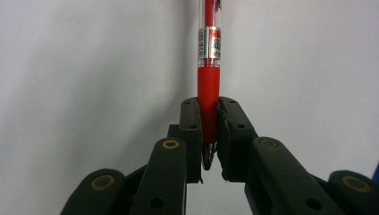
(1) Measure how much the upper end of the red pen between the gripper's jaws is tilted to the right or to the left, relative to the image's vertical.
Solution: 0 deg
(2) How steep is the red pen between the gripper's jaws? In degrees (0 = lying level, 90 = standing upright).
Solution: 4 deg
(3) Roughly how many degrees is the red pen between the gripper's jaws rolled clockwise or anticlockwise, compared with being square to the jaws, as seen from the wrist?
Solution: 1 deg anticlockwise
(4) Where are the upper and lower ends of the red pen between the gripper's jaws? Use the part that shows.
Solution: (208, 0) and (209, 169)
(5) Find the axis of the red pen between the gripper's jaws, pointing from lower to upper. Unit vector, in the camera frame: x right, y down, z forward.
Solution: [-0.01, -0.99, -0.11]
